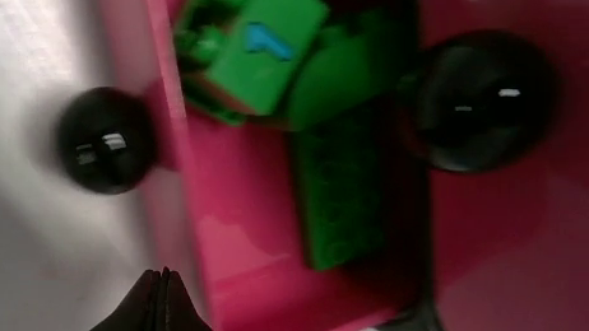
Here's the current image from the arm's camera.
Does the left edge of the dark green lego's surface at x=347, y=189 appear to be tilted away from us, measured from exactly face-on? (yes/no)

no

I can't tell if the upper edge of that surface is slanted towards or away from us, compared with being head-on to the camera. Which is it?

towards

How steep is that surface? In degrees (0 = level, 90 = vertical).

8 deg

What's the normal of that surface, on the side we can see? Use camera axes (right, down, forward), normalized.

(0.43, 0.22, -0.87)

